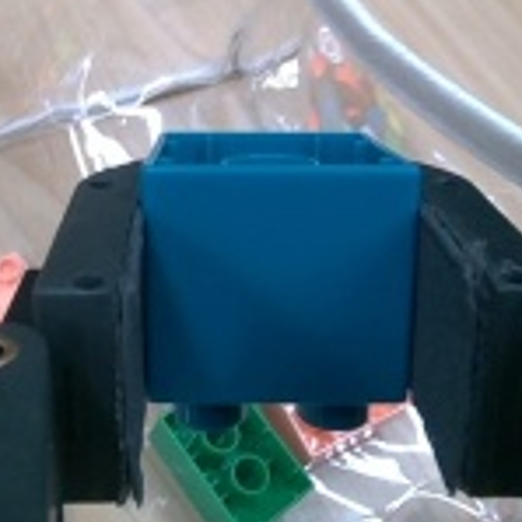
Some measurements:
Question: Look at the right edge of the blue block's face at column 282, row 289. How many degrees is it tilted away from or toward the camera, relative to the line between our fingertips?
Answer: toward by 1°

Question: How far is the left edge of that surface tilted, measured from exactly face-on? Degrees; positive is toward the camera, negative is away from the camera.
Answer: 5

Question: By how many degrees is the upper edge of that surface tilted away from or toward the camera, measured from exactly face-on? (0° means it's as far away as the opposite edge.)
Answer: toward by 13°

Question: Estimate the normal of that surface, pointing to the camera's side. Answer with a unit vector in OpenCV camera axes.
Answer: [0.06, 0.20, -0.98]

